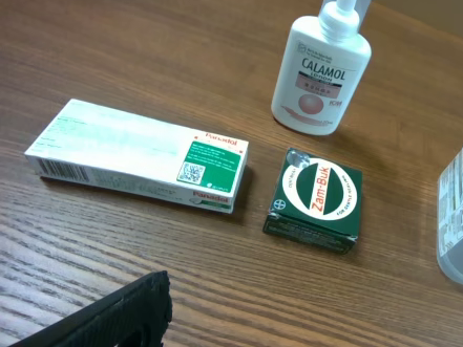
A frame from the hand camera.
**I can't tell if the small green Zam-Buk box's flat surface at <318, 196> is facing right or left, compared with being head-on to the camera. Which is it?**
right

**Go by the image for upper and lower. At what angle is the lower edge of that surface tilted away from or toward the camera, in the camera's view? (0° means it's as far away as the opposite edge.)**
toward by 37°

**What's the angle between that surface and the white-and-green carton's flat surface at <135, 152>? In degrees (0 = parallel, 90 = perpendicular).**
5°

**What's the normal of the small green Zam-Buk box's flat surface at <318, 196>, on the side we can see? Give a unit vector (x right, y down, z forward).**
[0.11, -0.62, -0.78]

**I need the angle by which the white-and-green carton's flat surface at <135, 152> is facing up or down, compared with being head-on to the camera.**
up by 39°

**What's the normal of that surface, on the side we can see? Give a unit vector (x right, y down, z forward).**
[0.04, -0.58, -0.81]

